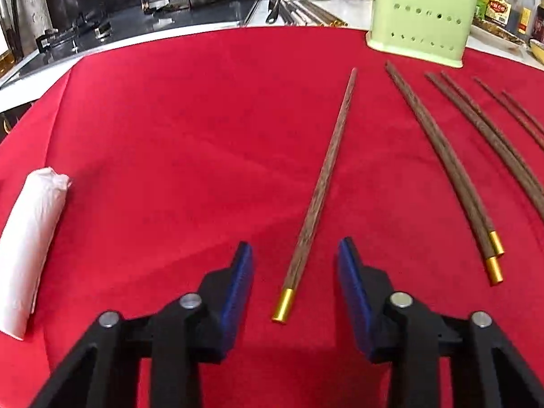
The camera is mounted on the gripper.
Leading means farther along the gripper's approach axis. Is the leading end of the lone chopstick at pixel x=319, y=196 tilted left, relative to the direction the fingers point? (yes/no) no
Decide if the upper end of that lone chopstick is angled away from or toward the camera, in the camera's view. away from the camera
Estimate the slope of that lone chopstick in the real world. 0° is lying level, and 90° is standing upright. 0°
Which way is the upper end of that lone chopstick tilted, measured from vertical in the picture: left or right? right
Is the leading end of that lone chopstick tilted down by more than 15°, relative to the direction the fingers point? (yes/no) no
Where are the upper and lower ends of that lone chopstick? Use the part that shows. x=355, y=68 and x=278, y=323
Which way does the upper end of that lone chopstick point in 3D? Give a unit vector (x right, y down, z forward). [0.33, -0.76, 0.56]
